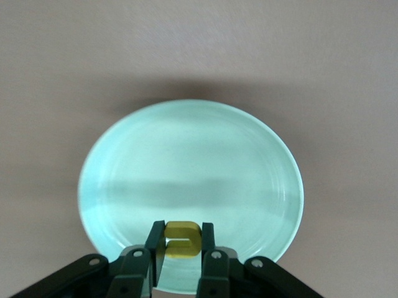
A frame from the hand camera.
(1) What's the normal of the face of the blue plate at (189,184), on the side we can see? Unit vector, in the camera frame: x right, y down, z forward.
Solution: (0.01, 0.32, -0.95)
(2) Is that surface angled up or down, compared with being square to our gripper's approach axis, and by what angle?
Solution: down by 12 degrees
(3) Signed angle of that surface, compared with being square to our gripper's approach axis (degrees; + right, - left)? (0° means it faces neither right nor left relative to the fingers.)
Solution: 0
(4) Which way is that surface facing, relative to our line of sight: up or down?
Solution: down
